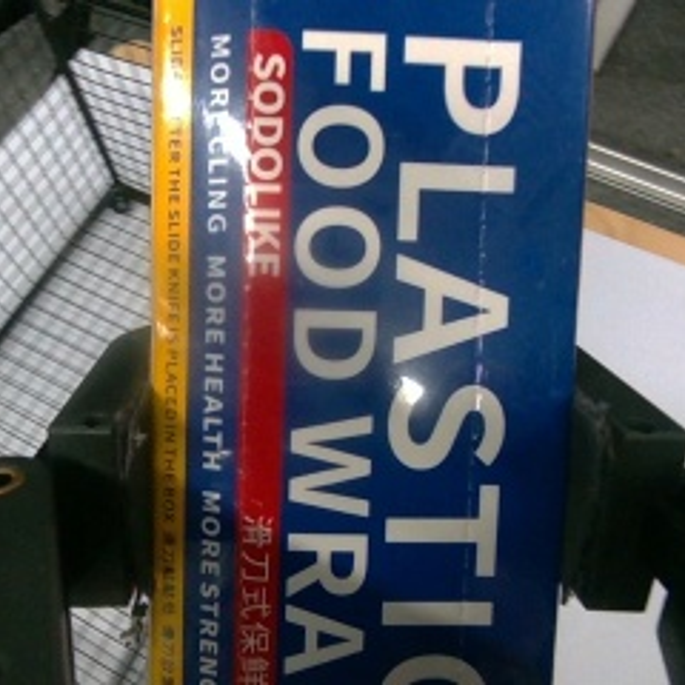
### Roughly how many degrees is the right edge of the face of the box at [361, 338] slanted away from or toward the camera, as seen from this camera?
away by 6 degrees

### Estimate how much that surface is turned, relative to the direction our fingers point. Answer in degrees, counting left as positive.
2

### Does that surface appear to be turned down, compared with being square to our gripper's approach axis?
no

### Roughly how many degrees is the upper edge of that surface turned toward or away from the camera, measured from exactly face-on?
toward by 3 degrees

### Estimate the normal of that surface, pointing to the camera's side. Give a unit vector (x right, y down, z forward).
x=0.08, y=0.05, z=-1.00

